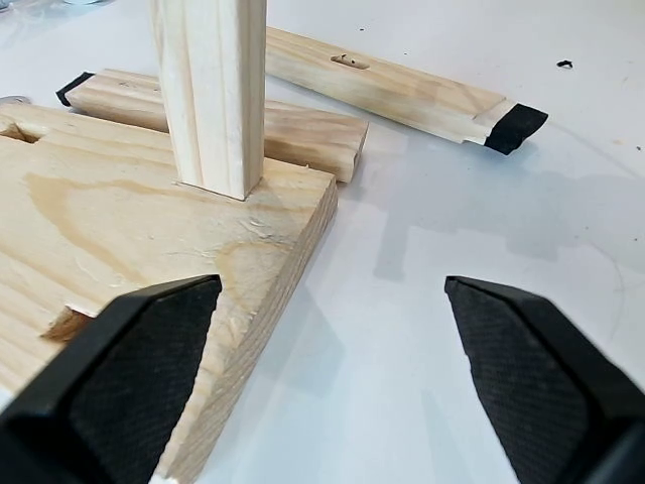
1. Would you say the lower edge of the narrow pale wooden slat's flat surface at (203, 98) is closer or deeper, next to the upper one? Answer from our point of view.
Deeper.
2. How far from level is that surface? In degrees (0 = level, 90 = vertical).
78 degrees.
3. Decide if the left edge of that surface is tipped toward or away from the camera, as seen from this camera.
Away.
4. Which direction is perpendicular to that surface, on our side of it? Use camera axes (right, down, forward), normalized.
(-0.34, 0.62, -0.71)
